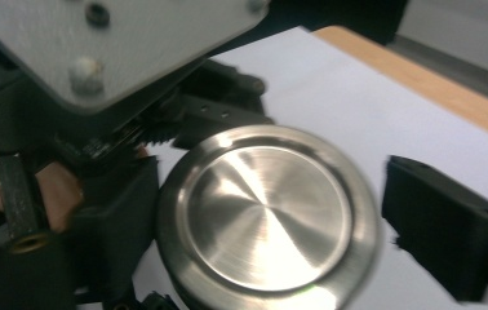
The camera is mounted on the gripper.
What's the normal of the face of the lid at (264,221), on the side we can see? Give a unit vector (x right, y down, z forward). [0.04, -0.53, -0.85]
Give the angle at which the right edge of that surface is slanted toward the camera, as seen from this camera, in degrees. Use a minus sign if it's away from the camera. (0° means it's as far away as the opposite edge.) -6
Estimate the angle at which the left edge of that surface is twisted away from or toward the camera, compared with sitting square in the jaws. 2° toward
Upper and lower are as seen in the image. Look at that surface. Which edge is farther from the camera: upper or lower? upper
